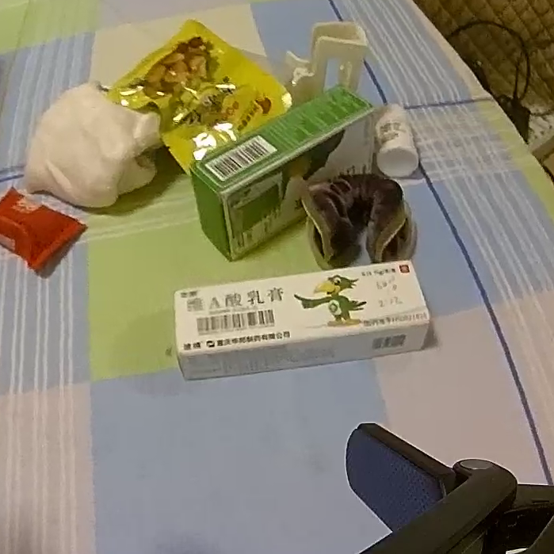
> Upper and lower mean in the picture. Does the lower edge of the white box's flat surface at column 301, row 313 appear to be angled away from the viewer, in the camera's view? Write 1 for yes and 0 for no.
0
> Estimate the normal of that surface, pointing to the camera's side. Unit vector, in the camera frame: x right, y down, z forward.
x=-0.01, y=-0.57, z=-0.82
